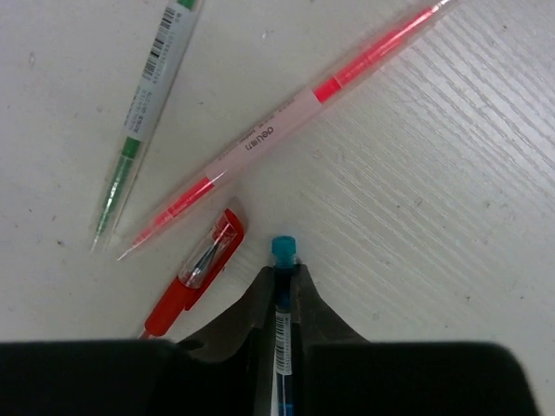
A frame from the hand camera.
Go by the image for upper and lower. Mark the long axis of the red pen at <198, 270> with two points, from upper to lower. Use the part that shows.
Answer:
<246, 206> and <145, 341>
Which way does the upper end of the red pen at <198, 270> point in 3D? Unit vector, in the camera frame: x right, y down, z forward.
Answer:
x=0.60, y=-0.76, z=-0.25
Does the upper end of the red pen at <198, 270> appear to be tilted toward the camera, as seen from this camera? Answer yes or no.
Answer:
Yes
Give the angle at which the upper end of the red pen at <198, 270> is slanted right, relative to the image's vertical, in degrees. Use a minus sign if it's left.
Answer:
37
